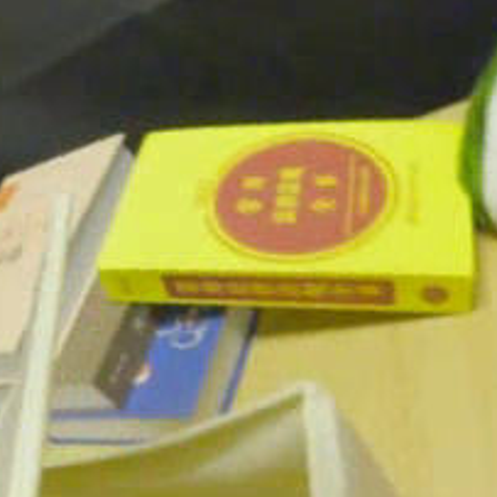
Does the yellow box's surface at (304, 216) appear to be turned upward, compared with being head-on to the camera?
Yes
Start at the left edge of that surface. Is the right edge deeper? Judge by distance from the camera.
No
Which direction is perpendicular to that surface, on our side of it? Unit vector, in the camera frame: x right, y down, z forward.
[-0.18, -0.66, -0.73]
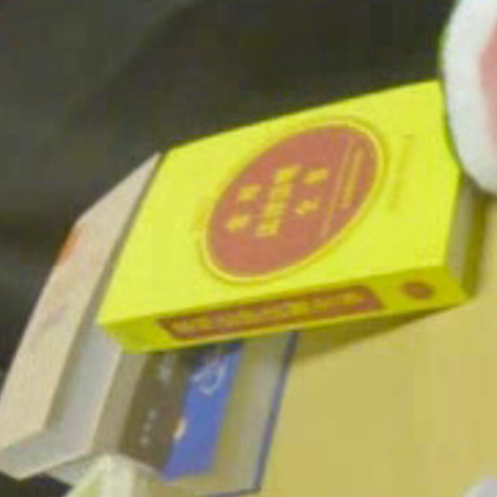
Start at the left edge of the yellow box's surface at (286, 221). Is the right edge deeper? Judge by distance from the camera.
No
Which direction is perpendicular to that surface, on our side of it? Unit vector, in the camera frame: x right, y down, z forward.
[-0.55, -0.56, -0.62]
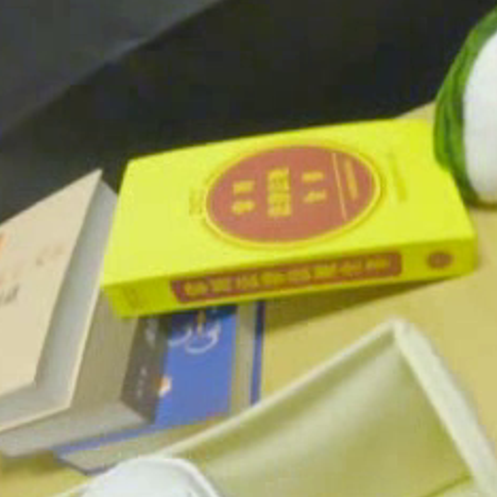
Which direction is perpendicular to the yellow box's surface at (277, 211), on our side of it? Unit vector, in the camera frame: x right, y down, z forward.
[-0.20, -0.69, -0.69]
